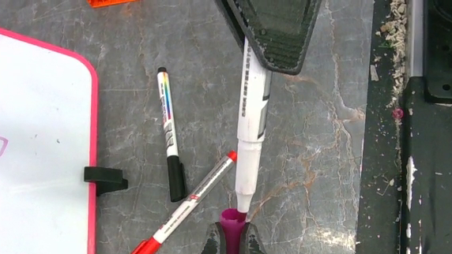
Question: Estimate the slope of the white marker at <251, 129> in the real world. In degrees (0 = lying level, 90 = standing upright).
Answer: 44 degrees

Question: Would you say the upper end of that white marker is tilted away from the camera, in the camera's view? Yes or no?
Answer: no

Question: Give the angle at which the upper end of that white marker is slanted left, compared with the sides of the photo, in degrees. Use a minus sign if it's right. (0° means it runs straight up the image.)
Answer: -5

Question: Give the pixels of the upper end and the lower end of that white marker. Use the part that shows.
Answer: <259, 40> and <243, 212>

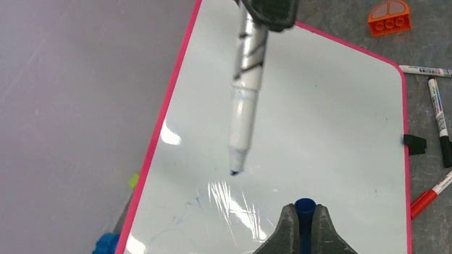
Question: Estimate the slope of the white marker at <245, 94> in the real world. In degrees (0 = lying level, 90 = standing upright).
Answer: 35 degrees

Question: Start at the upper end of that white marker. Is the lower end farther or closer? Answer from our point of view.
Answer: farther

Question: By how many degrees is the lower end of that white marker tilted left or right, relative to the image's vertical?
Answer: 7 degrees left

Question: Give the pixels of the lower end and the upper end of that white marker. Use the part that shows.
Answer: <236, 175> and <256, 5>

